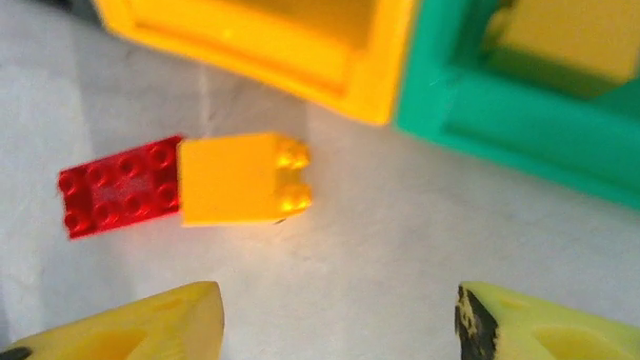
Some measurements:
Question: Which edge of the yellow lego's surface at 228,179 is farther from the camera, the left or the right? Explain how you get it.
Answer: Normal (right, down, forward): x=-0.25, y=-0.01, z=-0.97
Result: Left.

